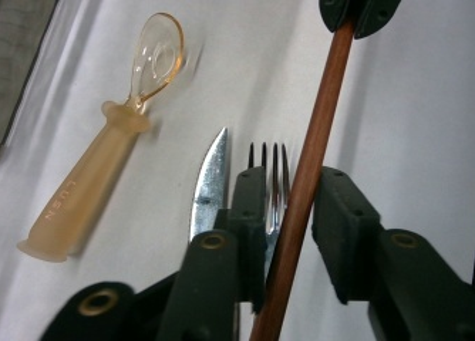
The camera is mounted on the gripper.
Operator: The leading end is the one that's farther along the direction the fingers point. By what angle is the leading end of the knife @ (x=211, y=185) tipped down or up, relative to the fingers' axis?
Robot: 61 degrees up
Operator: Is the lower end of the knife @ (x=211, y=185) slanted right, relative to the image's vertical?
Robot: no
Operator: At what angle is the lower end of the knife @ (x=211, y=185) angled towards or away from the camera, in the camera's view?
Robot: 6 degrees towards
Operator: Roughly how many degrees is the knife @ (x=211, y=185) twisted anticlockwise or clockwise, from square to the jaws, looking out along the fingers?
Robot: 13 degrees clockwise
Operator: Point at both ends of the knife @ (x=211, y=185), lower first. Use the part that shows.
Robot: (x=197, y=243) and (x=225, y=128)
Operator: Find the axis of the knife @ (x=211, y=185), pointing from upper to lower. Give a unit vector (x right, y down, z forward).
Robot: (-0.21, 0.96, -0.17)
